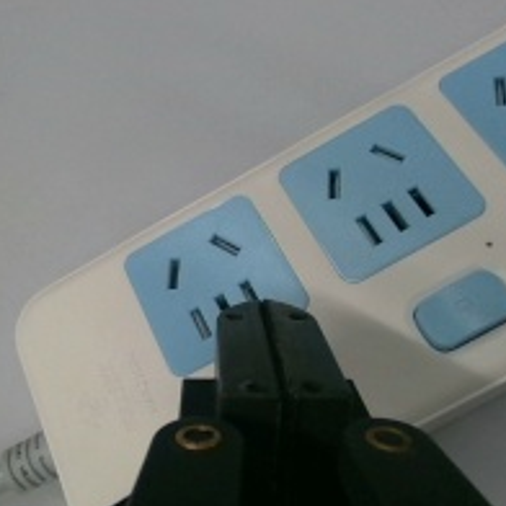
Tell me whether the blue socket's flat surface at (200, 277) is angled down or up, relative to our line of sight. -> Up
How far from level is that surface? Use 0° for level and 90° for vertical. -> 0 degrees
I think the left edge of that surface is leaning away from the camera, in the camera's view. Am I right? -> Yep
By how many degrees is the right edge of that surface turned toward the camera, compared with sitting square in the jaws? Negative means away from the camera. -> 16
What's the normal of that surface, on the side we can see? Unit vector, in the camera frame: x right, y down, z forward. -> (-0.19, -0.41, -0.89)
